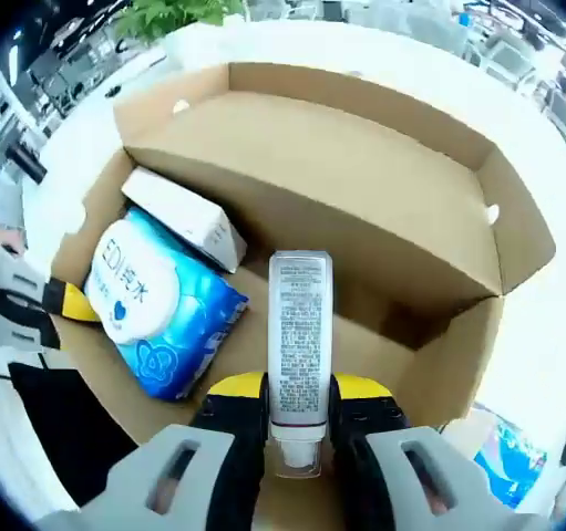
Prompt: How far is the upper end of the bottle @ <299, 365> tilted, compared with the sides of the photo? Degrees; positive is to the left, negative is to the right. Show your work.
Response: Ends: upper <298, 251>; lower <297, 477>
Result: 0

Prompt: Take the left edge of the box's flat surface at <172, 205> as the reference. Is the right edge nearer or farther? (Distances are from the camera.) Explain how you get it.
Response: Normal (right, down, forward): x=-0.17, y=-0.26, z=-0.95
Result: nearer

